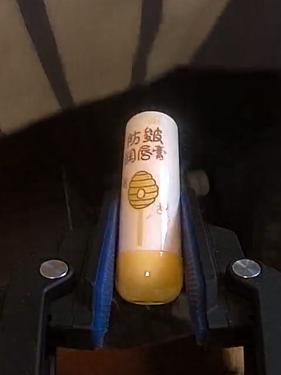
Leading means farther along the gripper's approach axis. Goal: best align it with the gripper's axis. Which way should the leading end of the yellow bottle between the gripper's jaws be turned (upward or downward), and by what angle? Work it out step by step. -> Ends: upper <150, 111>; lower <148, 304>
Axis, lower to upper (right, down, forward): (0.02, -0.89, 0.46)
Fingers: (0.01, -0.46, 0.89)
Result: turn it 35 deg down
